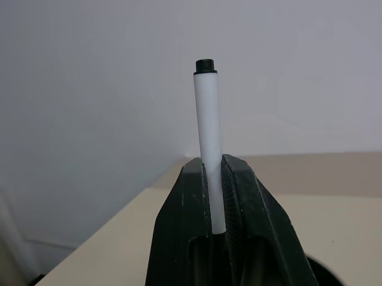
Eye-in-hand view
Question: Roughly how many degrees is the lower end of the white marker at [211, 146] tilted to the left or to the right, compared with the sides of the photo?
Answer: To the right by 5 degrees.

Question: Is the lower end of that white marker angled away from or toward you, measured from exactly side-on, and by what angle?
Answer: Away from me by 5 degrees.

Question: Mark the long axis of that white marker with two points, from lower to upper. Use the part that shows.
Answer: [219, 233] and [202, 59]

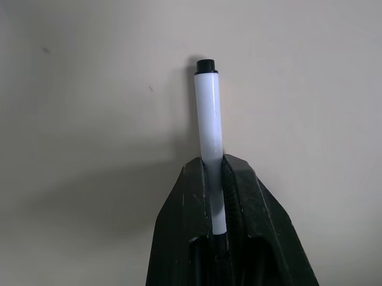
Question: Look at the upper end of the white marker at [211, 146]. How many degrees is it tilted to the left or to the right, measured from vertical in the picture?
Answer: To the left by 6 degrees.

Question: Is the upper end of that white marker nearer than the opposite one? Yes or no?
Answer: Yes.

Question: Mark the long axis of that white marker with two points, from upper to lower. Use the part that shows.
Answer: [202, 59] and [220, 234]

